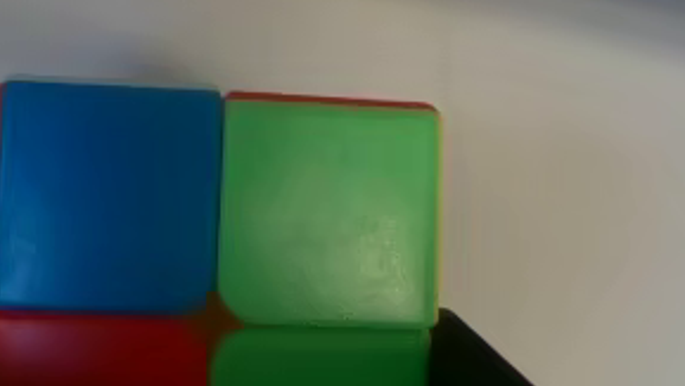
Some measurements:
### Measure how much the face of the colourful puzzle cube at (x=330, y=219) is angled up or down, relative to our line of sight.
0 degrees

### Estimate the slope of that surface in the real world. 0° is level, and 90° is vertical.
21 degrees

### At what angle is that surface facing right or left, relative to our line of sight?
right by 13 degrees

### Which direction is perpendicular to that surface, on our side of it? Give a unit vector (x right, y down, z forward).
[0.23, -0.03, -0.97]

